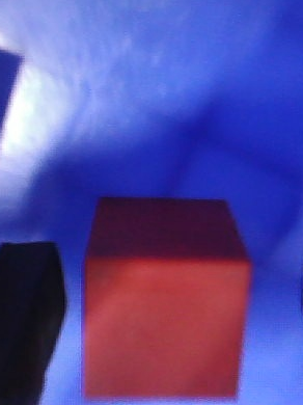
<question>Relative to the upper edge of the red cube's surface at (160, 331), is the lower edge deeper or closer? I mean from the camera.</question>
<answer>Deeper</answer>
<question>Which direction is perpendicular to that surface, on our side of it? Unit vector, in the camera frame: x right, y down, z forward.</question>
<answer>x=-0.02, y=0.42, z=-0.91</answer>
